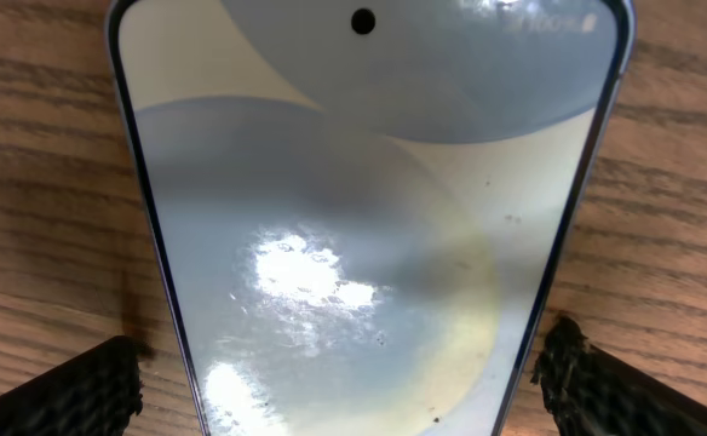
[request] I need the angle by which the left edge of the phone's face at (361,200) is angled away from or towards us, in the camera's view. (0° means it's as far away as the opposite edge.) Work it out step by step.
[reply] Normal (right, down, forward): [0.04, 0.47, -0.88]
Result: 3° towards us.
